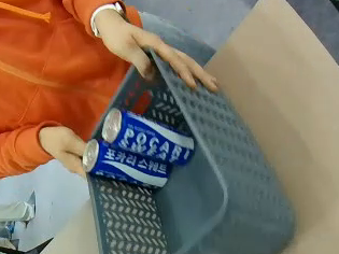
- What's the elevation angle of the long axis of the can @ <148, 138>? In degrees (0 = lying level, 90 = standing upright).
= 87°
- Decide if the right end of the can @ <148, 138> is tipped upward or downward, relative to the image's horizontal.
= Downward
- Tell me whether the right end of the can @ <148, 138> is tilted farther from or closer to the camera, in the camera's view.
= Farther from the camera
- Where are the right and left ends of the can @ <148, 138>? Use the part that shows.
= <192, 154> and <103, 123>
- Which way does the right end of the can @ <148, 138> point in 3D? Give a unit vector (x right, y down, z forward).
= x=0.79, y=0.29, z=0.54
